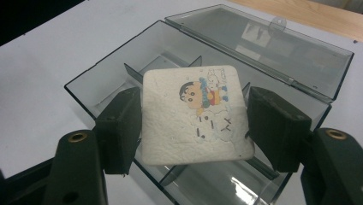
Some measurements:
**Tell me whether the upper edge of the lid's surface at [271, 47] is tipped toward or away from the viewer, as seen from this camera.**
away

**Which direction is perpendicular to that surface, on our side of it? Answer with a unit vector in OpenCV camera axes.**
(-0.09, -0.56, -0.82)

